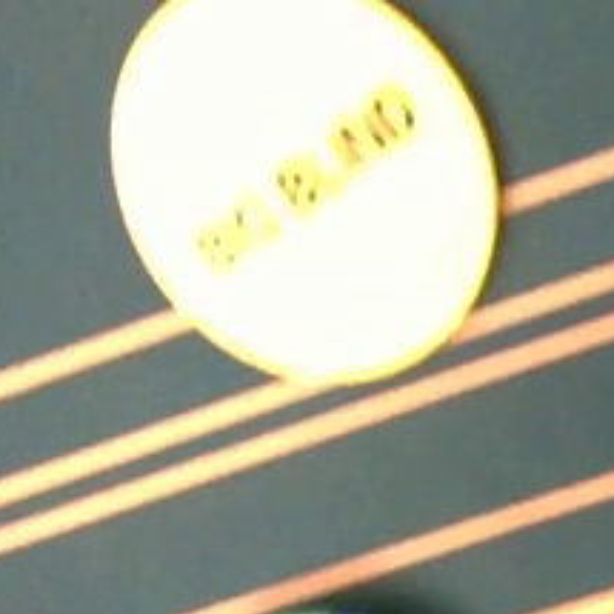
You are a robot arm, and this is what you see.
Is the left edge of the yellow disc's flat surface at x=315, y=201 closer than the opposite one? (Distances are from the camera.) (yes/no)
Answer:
No.
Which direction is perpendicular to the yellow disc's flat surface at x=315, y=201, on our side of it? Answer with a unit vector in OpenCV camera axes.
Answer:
[-0.35, 0.15, -0.92]
